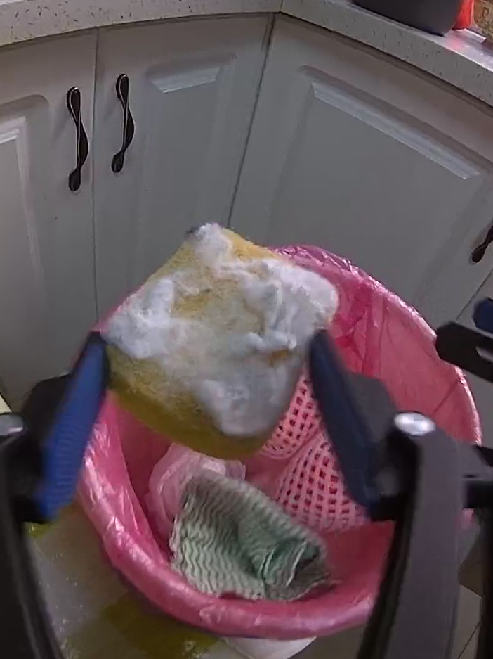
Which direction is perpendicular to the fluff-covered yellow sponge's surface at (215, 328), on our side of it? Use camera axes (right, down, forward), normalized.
[0.09, -0.42, -0.90]
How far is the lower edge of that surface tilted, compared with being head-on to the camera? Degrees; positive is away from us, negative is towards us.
-25
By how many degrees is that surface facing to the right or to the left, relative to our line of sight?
2 degrees to the right
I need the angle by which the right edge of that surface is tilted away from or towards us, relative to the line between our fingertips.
0 degrees
